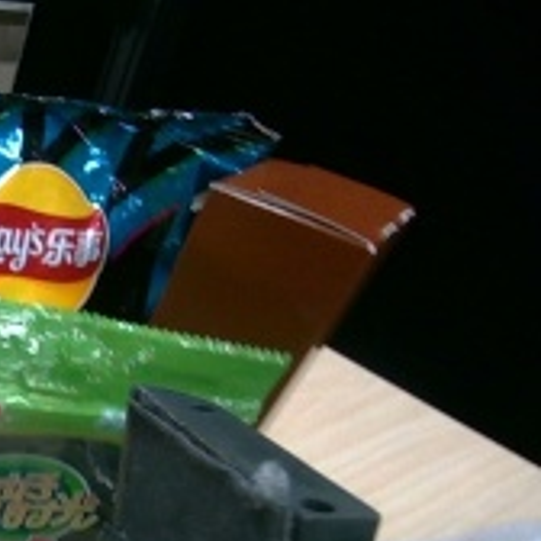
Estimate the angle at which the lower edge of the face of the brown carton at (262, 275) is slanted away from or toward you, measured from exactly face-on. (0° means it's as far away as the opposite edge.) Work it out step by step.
Normal (right, down, forward): (-0.26, 0.27, -0.93)
Result: away from me by 17 degrees
